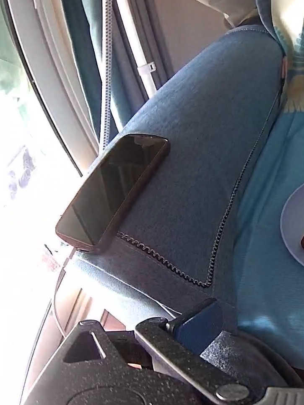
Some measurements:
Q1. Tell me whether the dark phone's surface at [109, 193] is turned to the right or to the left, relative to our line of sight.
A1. Left.

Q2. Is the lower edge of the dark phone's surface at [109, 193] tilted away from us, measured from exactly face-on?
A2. No.

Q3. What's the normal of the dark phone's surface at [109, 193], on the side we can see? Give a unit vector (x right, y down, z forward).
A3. (-0.26, -0.65, -0.71)

